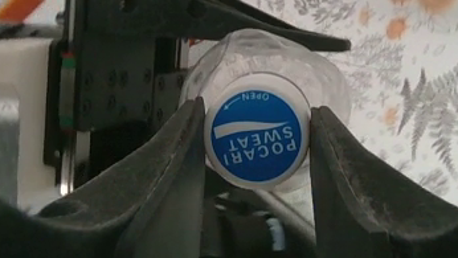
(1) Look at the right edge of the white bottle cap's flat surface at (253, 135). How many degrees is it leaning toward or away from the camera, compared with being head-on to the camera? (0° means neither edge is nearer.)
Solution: 4° toward
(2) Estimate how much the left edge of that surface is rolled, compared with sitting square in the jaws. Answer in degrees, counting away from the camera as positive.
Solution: 2
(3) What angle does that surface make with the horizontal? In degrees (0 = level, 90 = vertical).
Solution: 55°
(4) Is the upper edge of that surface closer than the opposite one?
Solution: Yep
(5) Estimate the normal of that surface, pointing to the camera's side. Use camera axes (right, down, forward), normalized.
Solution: [-0.11, 0.19, -0.98]
